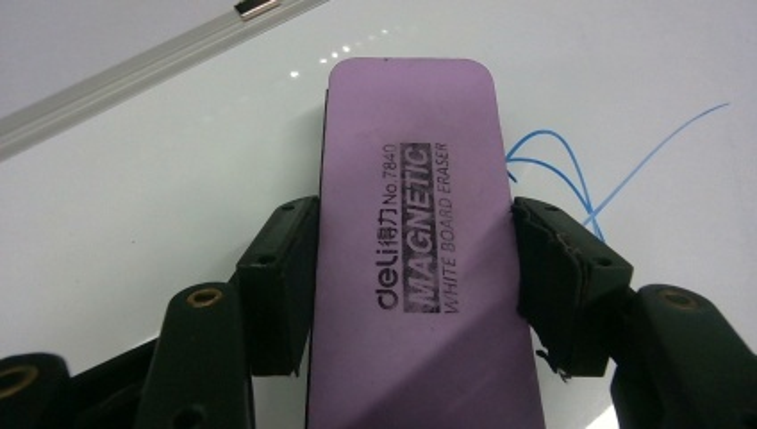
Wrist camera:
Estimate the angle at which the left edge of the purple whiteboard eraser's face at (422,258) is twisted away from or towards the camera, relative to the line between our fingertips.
Towards by 1 degree.
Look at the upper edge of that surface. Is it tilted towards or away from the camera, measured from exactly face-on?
Away.
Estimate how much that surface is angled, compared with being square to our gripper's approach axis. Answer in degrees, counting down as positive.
-39
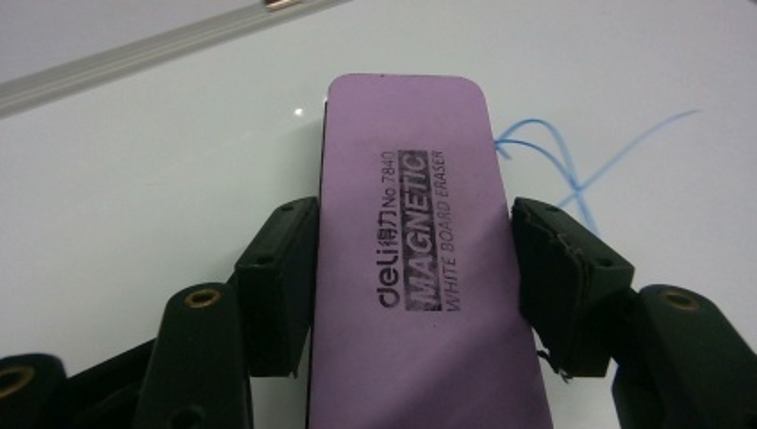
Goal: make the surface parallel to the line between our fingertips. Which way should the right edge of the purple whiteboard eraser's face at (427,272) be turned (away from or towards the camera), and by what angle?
Turn it towards the camera by 3 degrees.
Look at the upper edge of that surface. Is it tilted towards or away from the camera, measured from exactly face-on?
Away.
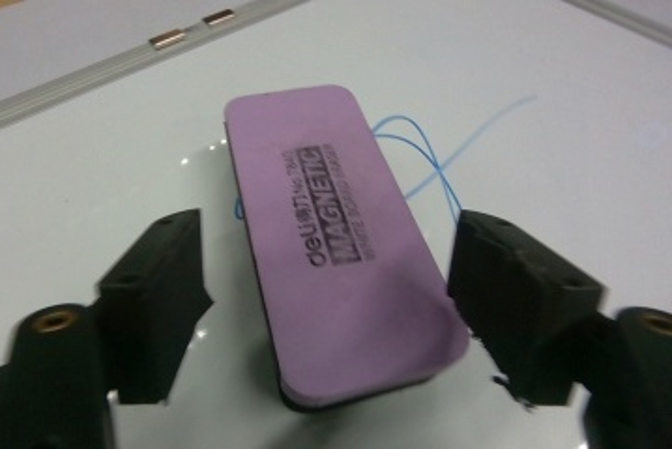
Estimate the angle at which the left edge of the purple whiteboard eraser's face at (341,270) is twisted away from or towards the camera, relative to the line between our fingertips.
Towards by 3 degrees.
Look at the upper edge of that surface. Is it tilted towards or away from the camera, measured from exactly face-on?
Away.
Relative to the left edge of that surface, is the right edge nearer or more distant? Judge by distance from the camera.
More distant.
